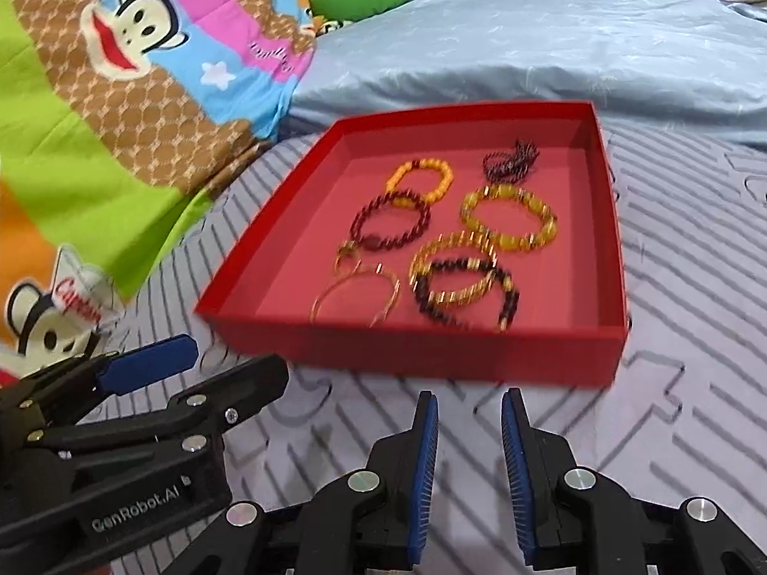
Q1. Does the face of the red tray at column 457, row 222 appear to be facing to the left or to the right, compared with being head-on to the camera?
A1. Left

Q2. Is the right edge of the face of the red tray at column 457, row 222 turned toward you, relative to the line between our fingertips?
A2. Yes

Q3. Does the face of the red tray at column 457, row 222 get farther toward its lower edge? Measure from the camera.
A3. No

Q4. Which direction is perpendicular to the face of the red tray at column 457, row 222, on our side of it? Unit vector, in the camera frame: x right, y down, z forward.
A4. [-0.30, -0.65, -0.70]

